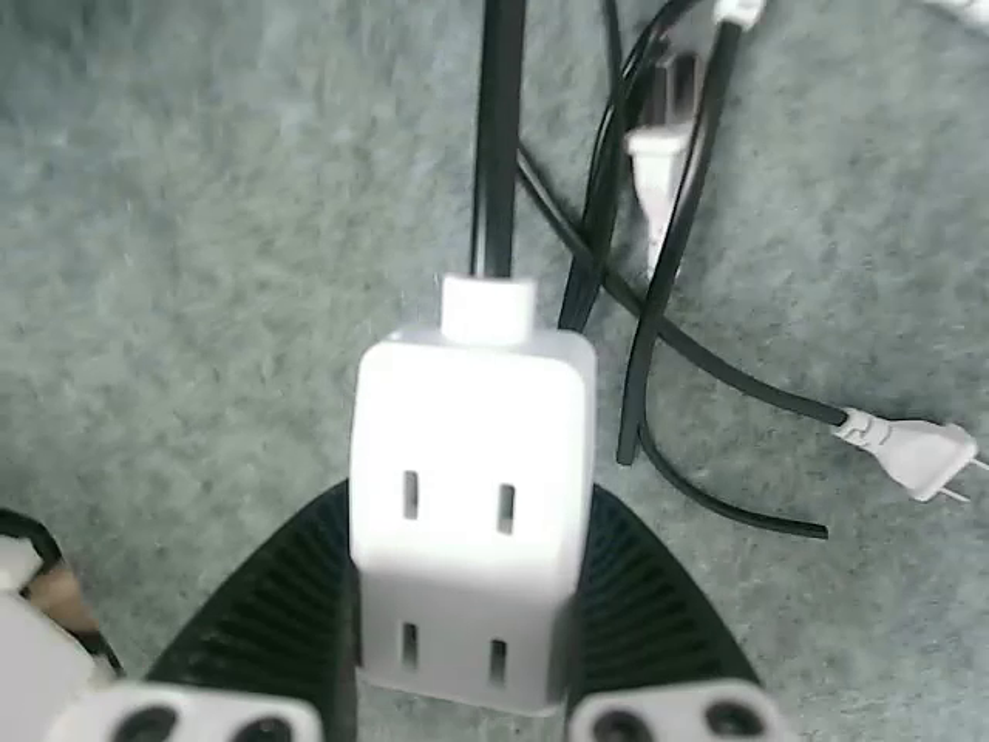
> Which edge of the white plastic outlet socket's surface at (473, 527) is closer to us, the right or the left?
The right edge.
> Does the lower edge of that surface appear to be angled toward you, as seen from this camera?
No.
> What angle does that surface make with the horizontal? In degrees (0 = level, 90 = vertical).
16°.
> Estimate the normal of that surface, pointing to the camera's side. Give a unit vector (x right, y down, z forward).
[-0.15, 0.20, -0.97]
